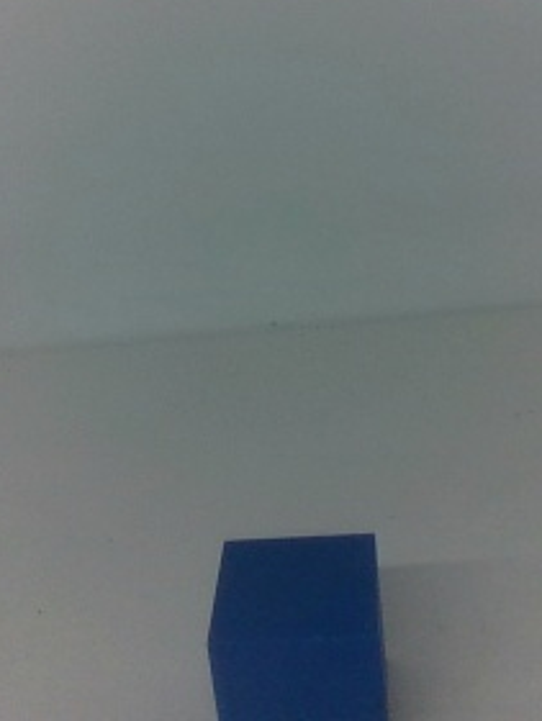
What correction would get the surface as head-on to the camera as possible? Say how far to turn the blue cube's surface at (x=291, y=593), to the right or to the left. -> Turn it right by 10°.
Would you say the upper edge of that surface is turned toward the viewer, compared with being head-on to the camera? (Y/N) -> N
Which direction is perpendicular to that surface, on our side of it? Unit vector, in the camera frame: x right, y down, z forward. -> [-0.12, -0.87, -0.47]
